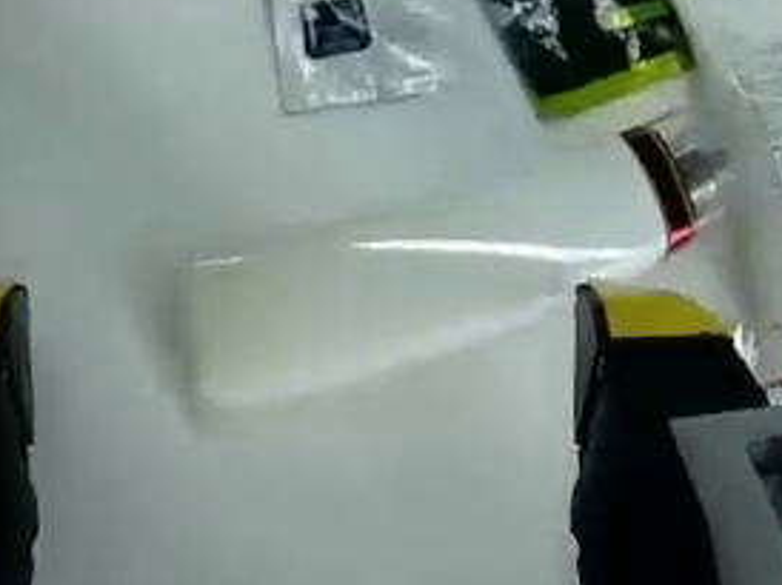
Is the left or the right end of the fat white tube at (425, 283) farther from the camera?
the right end
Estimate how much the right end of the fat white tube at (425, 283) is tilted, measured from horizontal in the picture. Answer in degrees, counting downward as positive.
-20
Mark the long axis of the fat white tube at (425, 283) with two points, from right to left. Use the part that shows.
(651, 186) and (188, 352)
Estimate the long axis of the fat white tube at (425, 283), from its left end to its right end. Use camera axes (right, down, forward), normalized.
(0.94, -0.31, 0.16)
